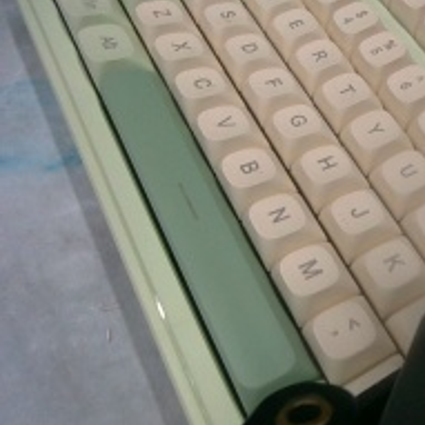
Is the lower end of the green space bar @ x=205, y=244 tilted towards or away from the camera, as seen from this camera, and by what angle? 39° towards
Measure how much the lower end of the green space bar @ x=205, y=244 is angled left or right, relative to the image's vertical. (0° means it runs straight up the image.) 27° right
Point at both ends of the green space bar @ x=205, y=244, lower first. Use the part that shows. x=285, y=399 and x=116, y=67
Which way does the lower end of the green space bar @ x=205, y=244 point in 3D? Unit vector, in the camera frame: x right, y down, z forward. (0.34, 0.72, -0.61)
